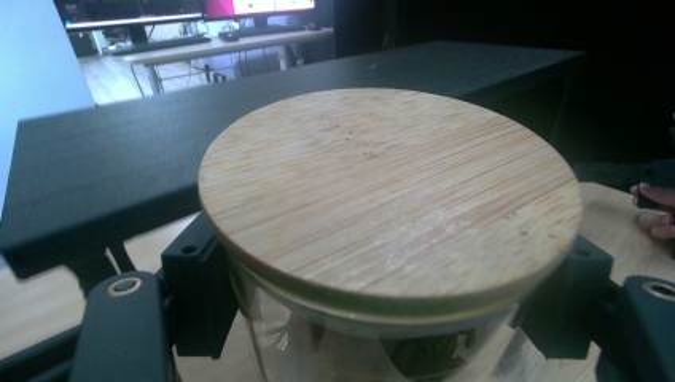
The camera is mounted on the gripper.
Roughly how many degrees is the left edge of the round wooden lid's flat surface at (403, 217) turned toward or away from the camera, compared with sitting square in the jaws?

0°

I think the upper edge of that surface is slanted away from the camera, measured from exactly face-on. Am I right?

yes

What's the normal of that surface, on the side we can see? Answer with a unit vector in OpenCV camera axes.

[0.01, -0.78, -0.63]

